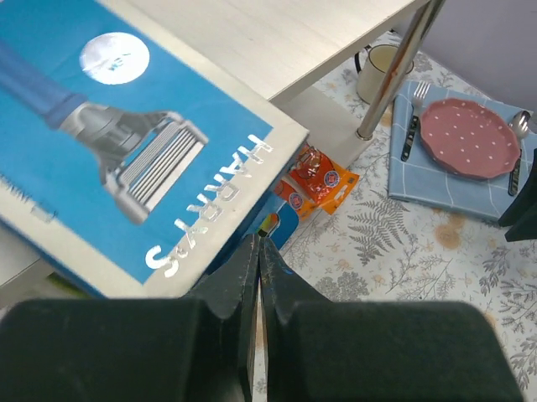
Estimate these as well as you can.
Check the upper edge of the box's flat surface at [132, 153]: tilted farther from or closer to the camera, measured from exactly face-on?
Farther.
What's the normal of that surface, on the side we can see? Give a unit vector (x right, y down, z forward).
x=0.16, y=-0.33, z=-0.93
